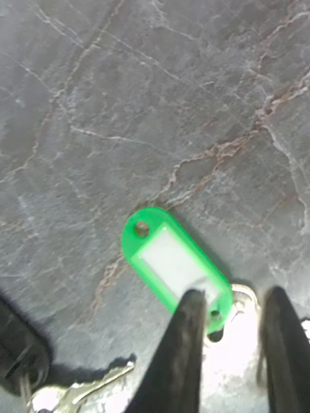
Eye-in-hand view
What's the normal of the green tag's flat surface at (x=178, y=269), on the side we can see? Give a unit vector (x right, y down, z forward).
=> (-0.23, 0.29, -0.93)
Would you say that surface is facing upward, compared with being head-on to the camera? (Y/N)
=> N
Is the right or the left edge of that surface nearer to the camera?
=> right
